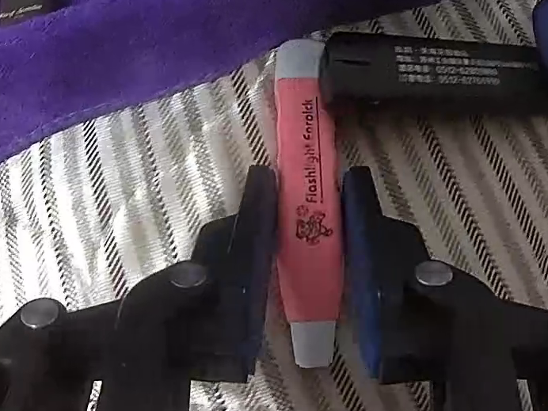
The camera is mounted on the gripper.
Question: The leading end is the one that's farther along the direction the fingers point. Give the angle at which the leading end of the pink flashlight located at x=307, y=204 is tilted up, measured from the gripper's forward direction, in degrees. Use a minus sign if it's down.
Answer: 45

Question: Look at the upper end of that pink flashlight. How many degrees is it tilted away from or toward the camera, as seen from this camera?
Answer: 14 degrees away.

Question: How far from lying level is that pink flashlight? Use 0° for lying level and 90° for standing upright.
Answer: 2 degrees.

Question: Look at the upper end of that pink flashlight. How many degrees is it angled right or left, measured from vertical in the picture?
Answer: 4 degrees left.

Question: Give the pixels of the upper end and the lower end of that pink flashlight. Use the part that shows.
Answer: x=297, y=39 and x=318, y=368

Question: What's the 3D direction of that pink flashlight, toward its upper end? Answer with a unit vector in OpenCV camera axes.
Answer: x=-0.03, y=-0.98, z=0.22

